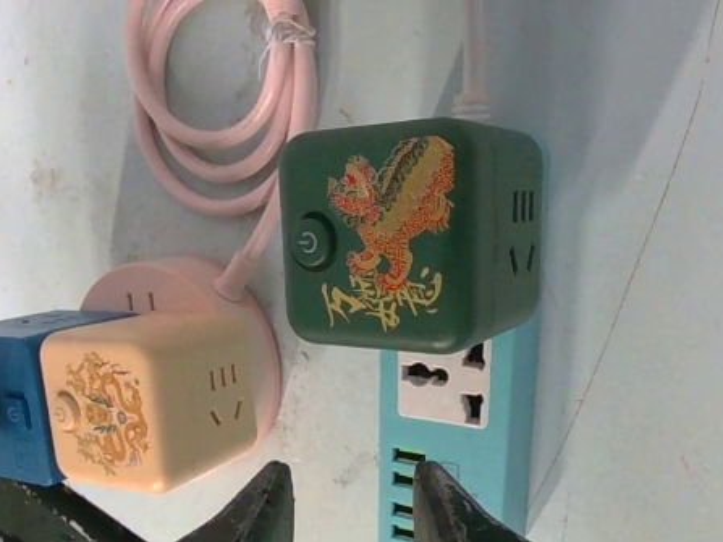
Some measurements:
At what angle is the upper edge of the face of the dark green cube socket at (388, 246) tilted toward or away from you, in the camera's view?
3° toward
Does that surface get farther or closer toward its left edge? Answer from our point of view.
Farther
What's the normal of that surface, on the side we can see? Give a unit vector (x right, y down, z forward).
x=-0.53, y=0.08, z=-0.85
